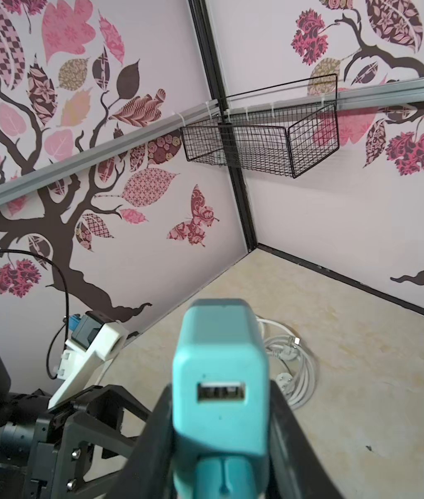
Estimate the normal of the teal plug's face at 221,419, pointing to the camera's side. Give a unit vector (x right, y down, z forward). [-0.02, 0.05, -1.00]
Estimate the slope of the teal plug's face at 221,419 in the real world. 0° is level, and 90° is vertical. 63 deg
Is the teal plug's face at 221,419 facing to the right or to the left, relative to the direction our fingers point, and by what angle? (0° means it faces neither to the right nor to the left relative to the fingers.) 0 deg
